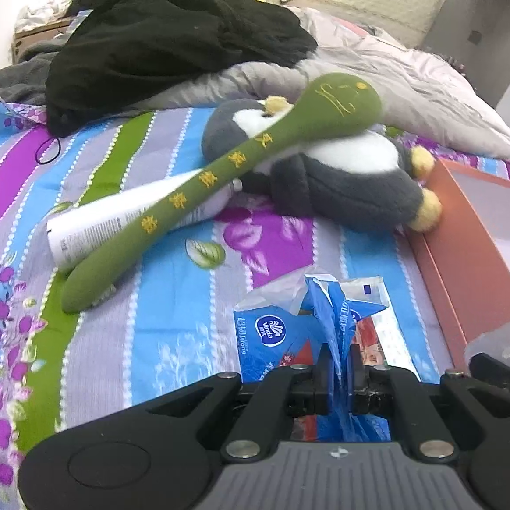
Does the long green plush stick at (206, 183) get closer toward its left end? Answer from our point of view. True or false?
true
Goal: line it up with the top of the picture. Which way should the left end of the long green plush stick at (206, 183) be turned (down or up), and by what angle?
turn it 36 degrees up
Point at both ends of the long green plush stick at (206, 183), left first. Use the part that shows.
(62, 309) and (372, 86)
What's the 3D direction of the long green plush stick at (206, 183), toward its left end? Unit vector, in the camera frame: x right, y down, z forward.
(-0.75, 0.62, -0.22)
